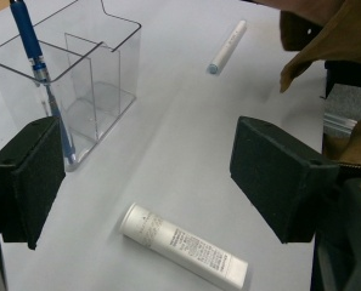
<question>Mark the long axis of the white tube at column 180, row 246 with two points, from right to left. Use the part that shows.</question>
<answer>column 244, row 280 and column 124, row 217</answer>
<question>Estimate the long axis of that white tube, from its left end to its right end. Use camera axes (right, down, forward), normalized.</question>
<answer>x=0.91, y=0.40, z=-0.08</answer>
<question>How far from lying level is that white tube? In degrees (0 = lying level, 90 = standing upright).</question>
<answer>2°</answer>
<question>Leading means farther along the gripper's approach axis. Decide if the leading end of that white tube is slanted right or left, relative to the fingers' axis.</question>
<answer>left</answer>
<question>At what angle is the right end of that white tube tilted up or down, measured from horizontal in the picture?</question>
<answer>28° down</answer>
